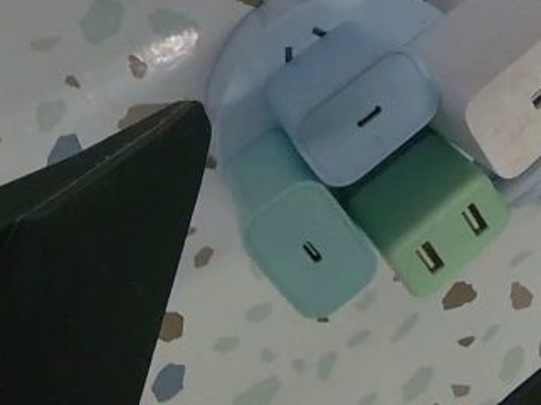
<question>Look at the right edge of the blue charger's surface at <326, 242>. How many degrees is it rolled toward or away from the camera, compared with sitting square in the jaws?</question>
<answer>22° away.</answer>
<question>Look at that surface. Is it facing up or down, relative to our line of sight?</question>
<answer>Down.</answer>
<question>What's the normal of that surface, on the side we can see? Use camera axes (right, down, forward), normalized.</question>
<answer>[0.17, 0.42, -0.89]</answer>
